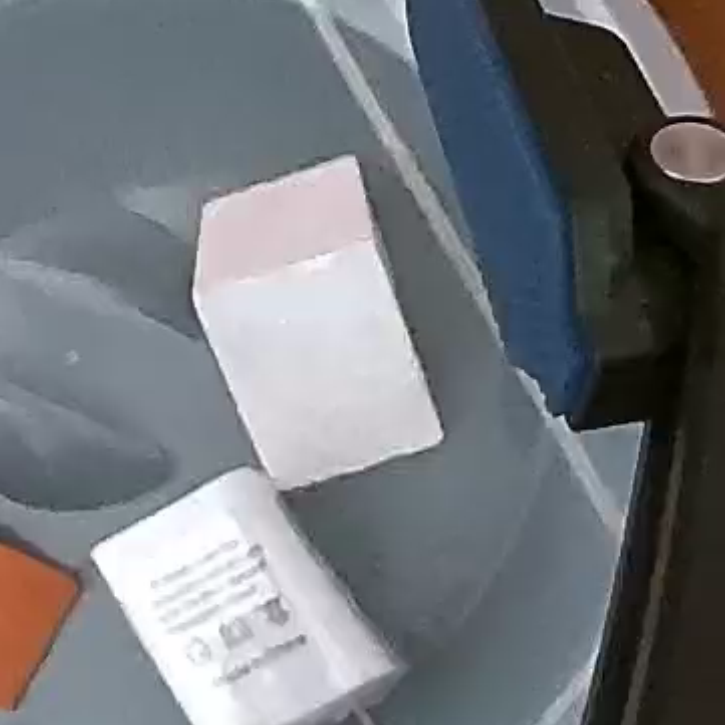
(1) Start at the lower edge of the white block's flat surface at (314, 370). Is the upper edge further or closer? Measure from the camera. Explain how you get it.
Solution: Normal (right, down, forward): x=0.03, y=0.50, z=-0.86
Result: closer
